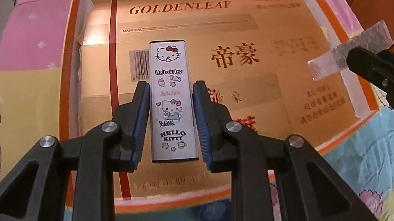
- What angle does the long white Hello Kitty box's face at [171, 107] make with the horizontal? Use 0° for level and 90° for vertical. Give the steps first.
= Normal (right, down, forward): (0.12, -0.22, -0.97)
Up: (0.16, -0.28, -0.95)
Result: 4°
